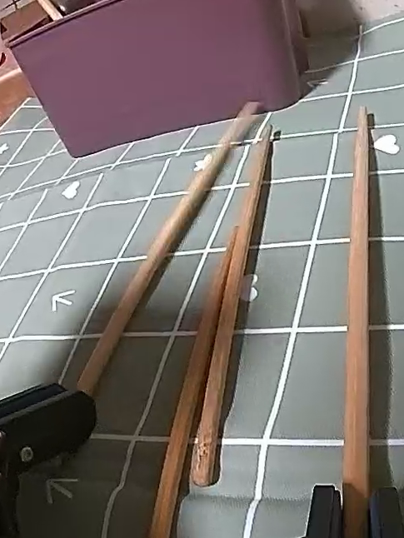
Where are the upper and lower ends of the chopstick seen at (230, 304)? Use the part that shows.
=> (270, 125) and (201, 486)
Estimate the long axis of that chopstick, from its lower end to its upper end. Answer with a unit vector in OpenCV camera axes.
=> x=0.18, y=-0.68, z=0.71
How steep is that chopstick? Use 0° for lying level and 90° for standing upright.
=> 1 deg.
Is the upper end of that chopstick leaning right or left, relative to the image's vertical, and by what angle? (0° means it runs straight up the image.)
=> 11 deg right.
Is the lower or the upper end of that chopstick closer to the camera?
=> The lower end.
